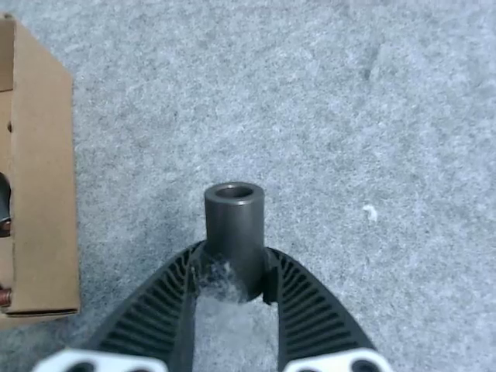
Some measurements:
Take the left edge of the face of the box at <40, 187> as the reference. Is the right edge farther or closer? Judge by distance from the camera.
farther
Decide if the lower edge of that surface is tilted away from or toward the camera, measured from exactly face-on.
toward the camera
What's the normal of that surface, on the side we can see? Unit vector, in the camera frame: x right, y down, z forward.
x=0.98, y=-0.19, z=-0.06
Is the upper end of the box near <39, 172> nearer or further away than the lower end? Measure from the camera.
further away
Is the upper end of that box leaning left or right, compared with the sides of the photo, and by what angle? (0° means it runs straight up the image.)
left by 2°
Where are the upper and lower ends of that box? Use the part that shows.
<36, 18> and <44, 320>
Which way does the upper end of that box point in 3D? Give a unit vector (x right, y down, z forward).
x=-0.18, y=-0.95, z=0.26
